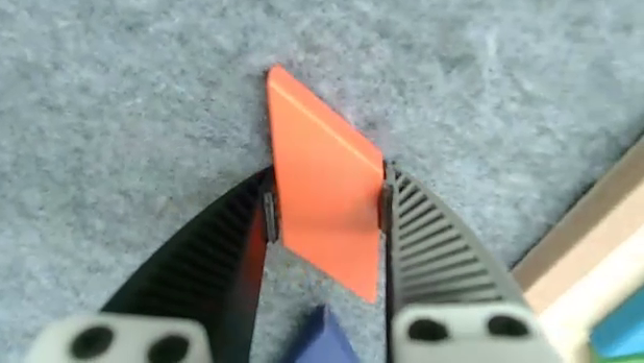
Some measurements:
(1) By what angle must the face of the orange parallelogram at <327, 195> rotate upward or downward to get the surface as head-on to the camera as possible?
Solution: Turn it 44° up
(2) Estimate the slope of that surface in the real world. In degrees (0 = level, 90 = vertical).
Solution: 2°
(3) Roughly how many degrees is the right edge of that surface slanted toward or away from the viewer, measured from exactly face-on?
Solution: 6° toward
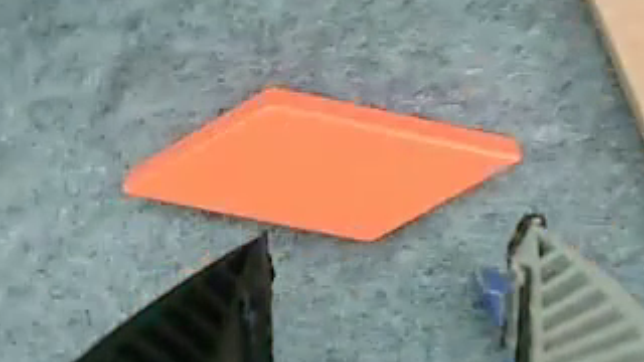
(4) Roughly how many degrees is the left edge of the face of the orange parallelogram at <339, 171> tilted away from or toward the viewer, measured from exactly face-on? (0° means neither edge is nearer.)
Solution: 2° away
